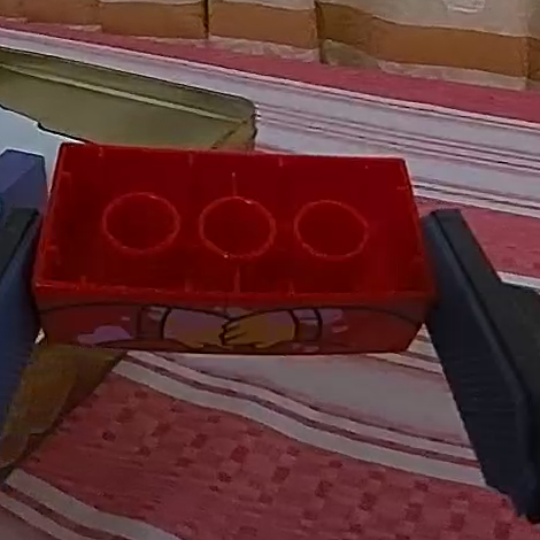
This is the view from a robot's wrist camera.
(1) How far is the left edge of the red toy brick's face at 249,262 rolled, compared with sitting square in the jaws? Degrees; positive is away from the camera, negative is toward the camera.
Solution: -4
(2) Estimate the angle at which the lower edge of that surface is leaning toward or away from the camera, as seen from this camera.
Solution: 25° toward the camera
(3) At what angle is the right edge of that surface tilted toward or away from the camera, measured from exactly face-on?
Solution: 6° away from the camera
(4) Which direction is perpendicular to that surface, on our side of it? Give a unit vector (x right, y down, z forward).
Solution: (0.12, -0.42, -0.90)
